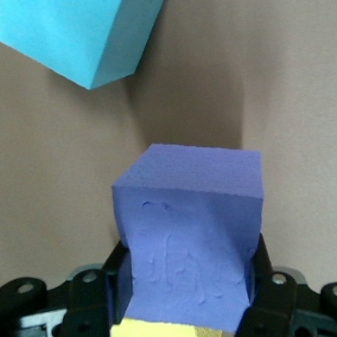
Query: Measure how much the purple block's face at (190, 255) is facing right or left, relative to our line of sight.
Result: 11 deg left
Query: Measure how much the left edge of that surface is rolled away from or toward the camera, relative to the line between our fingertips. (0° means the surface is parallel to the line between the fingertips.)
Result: 5 deg away
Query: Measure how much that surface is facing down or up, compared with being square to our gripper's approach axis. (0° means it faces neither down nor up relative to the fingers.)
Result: 8 deg down
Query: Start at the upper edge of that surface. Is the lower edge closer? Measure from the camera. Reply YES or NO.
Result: NO
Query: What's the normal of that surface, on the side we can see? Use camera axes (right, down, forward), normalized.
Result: (-0.22, 0.33, -0.92)
